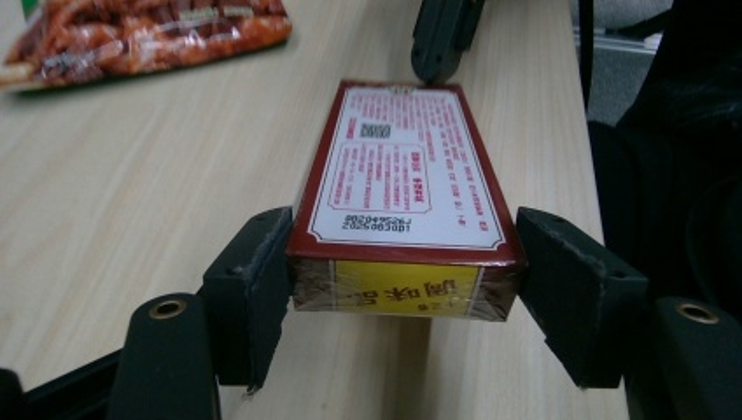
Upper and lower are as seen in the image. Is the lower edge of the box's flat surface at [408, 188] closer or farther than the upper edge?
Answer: Closer
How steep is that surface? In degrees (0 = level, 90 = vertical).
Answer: 20°
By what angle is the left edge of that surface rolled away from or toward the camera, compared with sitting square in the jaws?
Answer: 1° toward
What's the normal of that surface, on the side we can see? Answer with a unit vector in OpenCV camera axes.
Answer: (0.02, -0.76, -0.65)
